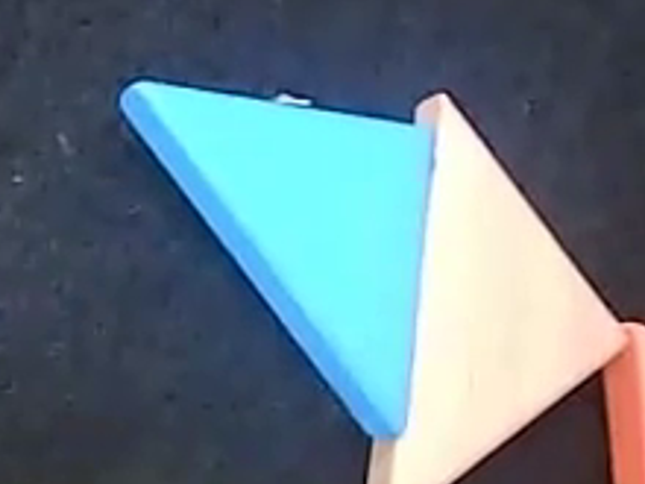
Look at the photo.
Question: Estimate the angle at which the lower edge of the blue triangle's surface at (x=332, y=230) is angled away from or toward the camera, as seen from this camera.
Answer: 9 degrees toward

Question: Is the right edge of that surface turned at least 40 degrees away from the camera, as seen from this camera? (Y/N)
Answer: N

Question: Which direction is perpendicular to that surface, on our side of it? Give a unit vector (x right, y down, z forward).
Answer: (0.29, -0.14, -0.95)

